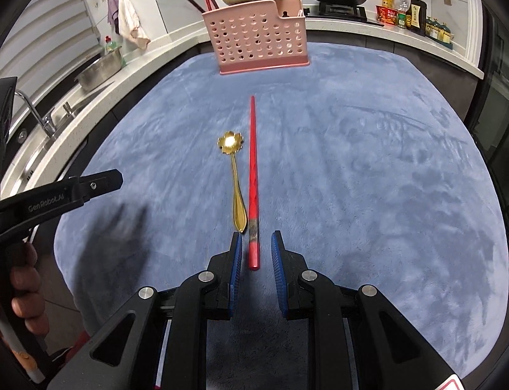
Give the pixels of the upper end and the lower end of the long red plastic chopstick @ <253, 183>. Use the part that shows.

<252, 96> and <254, 270>

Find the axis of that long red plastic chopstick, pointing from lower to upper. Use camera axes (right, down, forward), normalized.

(-0.01, -0.83, 0.56)

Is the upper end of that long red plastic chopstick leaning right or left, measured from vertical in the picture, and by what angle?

0 deg

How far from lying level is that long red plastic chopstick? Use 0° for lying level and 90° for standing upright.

1 deg

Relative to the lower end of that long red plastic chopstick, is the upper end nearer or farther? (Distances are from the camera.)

farther

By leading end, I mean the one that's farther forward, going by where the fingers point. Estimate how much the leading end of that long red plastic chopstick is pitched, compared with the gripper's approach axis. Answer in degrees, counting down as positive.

-40

